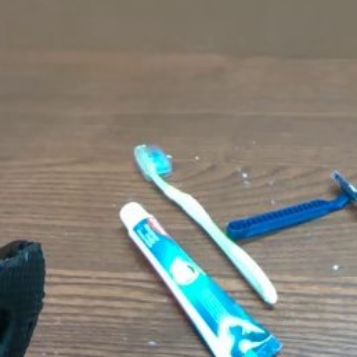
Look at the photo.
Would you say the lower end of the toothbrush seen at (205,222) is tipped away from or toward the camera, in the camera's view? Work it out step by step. Ends: lower (278,299); upper (135,148)
Axis, upper to lower (right, down, forward): (0.50, 0.51, -0.70)
Result: Toward
